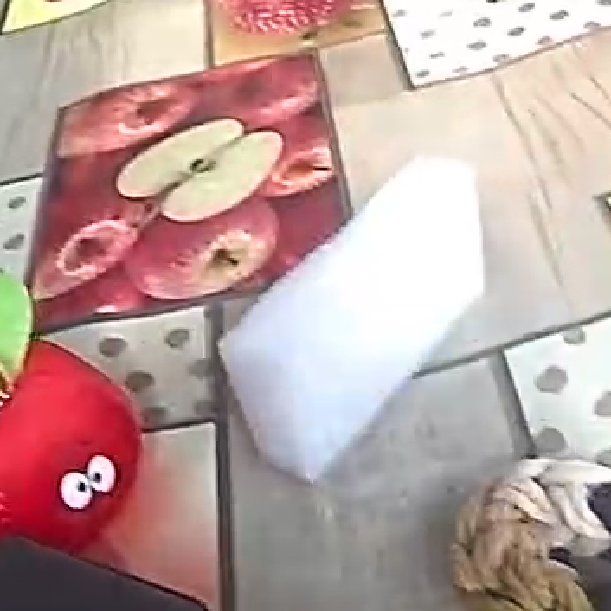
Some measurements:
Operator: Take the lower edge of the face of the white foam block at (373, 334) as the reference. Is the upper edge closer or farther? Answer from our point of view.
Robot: closer
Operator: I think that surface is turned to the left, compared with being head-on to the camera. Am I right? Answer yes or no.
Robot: no
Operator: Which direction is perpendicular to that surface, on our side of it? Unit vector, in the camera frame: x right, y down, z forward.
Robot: [0.71, 0.26, -0.65]
